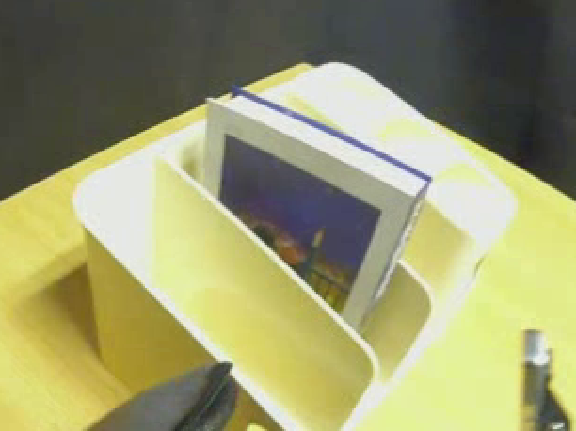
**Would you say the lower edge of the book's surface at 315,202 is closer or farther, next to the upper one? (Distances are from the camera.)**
Farther

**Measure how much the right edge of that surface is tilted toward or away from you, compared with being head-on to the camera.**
Toward by 38°

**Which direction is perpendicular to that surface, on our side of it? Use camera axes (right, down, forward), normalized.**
[-0.60, 0.42, -0.68]

